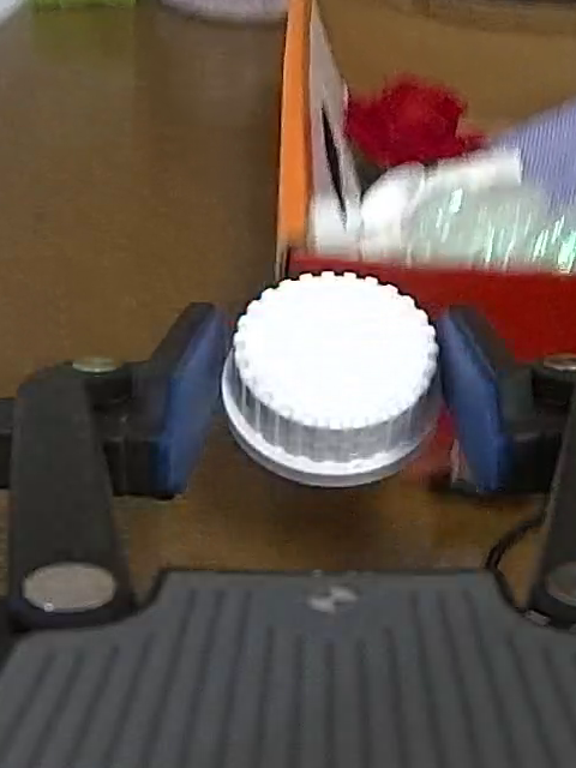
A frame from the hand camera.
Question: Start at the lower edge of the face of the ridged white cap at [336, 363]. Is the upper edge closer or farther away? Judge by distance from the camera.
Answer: farther away

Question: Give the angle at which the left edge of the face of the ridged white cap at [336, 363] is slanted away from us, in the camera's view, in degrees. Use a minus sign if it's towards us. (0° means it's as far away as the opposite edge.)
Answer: 4

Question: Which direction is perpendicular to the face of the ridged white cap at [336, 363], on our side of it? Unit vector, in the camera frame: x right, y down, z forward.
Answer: x=-0.09, y=-0.60, z=-0.79

